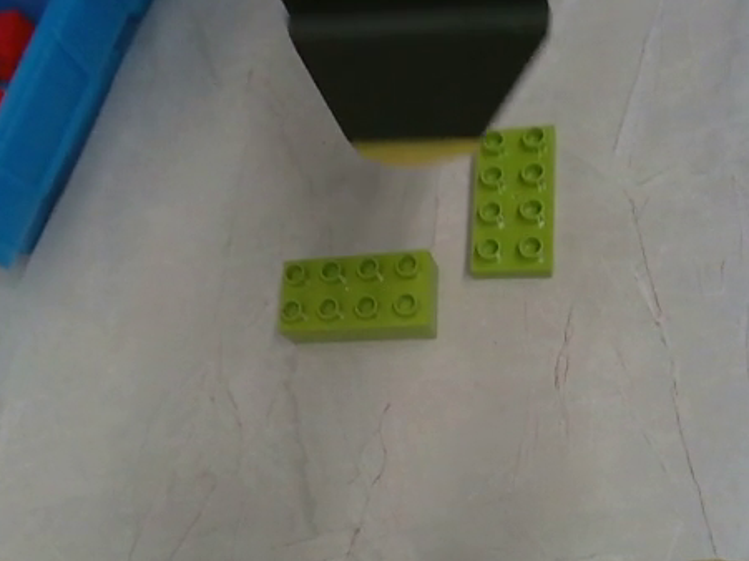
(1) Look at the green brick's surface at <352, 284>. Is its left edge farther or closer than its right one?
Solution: farther
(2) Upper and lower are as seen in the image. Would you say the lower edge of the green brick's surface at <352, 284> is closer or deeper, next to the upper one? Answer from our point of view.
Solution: closer
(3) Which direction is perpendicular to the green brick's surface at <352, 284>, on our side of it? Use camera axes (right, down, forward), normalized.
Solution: (-0.28, -0.34, -0.90)
